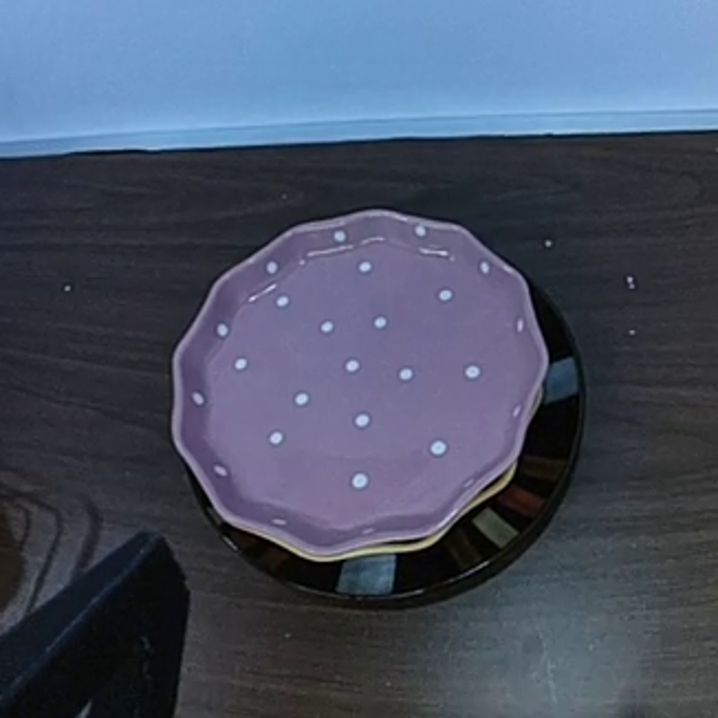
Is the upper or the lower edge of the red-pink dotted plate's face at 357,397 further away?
Upper
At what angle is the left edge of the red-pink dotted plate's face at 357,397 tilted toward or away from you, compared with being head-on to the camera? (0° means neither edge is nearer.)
Away by 16 deg
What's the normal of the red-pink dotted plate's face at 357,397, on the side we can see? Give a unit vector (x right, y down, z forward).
(-0.25, -0.47, -0.85)
